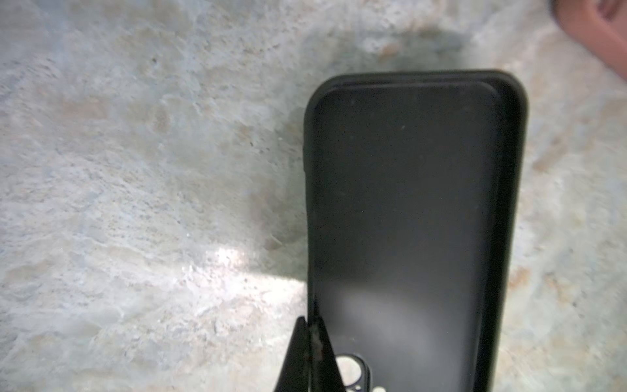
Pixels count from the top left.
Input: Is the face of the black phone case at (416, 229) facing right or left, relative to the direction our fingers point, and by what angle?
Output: 1 degree left.
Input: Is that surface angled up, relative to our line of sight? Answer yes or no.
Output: No.
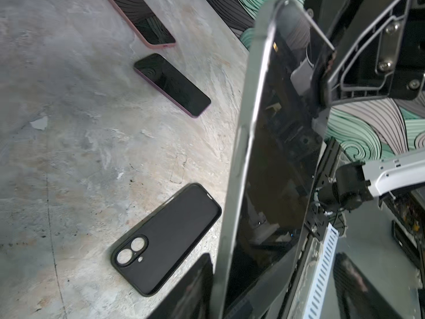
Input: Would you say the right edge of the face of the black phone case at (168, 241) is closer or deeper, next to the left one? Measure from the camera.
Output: Deeper.
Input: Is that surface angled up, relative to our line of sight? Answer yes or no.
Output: Yes.
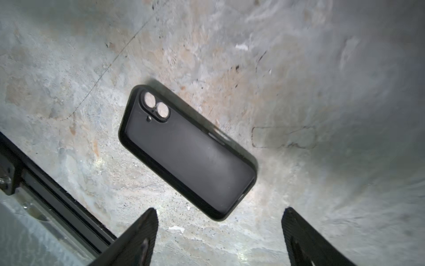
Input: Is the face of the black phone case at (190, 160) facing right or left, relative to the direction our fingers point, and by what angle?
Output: 14 degrees left.
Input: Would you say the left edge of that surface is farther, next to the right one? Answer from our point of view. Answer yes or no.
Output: Yes.
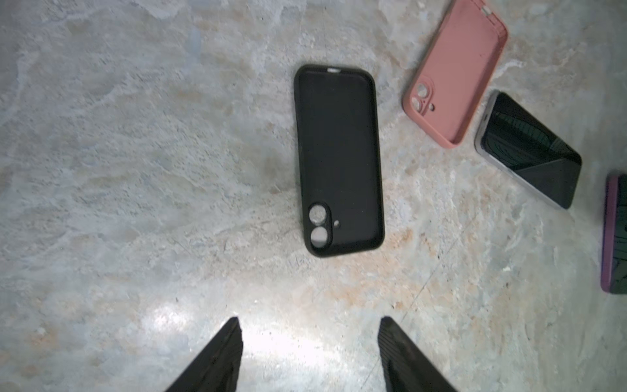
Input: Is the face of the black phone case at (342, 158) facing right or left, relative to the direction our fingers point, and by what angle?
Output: 15 degrees right.
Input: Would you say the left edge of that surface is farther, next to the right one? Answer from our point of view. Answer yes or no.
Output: No.
